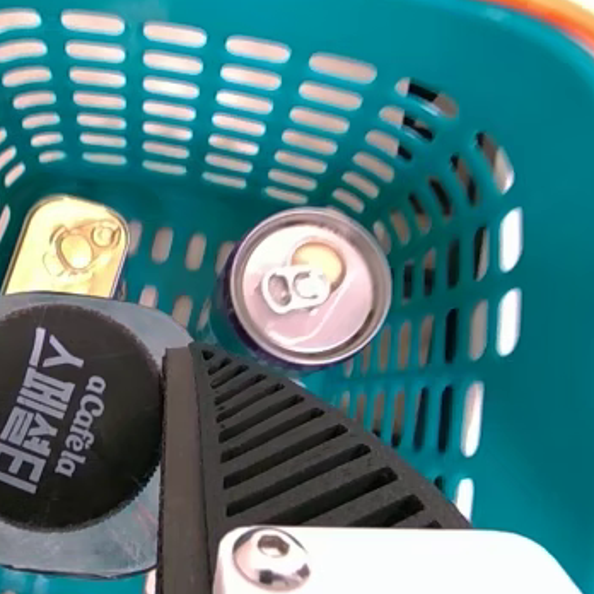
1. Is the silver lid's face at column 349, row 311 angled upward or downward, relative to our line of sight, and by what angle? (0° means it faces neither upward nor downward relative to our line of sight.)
Upward by 10°
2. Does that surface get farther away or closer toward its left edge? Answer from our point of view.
Closer
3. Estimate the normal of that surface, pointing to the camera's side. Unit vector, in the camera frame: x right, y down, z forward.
x=0.20, y=-0.19, z=-0.96
